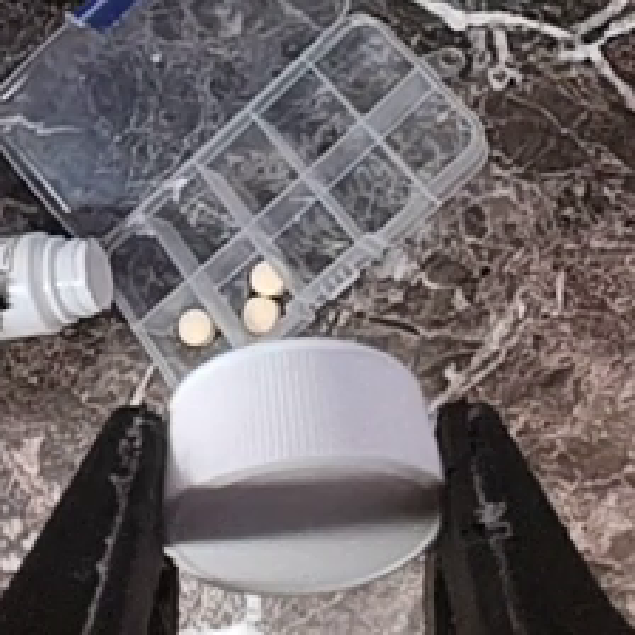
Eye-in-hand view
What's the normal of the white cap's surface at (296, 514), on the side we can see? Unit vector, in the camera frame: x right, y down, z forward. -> x=0.11, y=0.73, z=-0.67
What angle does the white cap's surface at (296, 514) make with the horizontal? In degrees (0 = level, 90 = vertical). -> 61°.
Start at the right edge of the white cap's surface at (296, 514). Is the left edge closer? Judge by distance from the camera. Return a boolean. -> True
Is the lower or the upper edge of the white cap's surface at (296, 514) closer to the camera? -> Upper.
